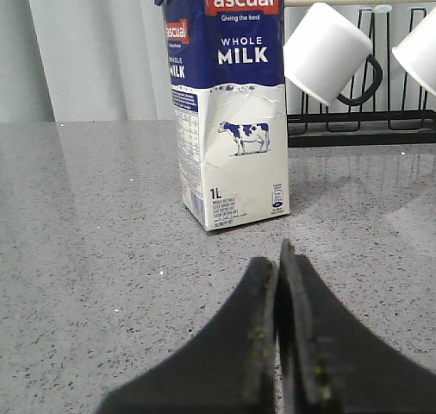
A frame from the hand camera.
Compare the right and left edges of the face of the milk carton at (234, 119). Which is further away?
the right edge
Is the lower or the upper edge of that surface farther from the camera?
the lower edge
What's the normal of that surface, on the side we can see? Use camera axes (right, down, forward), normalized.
[0.23, 0.36, -0.91]
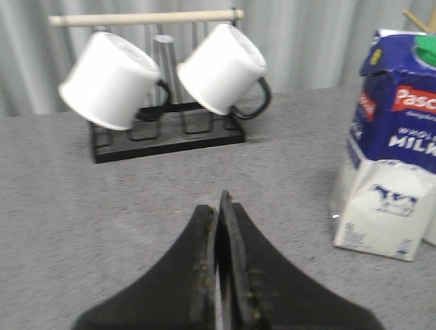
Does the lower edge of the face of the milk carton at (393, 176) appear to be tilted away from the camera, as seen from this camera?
yes
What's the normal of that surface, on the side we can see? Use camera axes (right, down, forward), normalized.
[-0.27, 0.55, -0.79]
